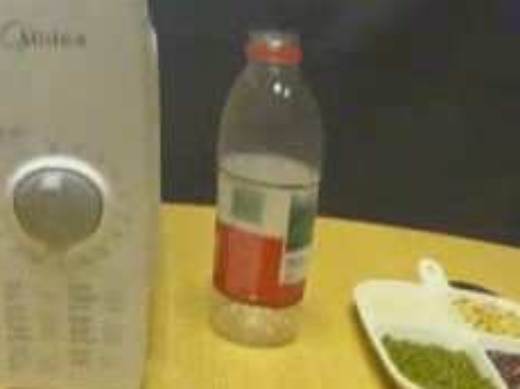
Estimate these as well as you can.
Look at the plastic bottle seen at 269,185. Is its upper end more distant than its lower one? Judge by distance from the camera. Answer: no
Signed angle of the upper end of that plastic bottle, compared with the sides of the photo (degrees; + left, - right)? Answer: -3
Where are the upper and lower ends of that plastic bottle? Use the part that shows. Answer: 271,28 and 252,344
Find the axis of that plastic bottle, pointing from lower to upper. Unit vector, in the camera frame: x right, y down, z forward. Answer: [0.10, -0.98, -0.16]
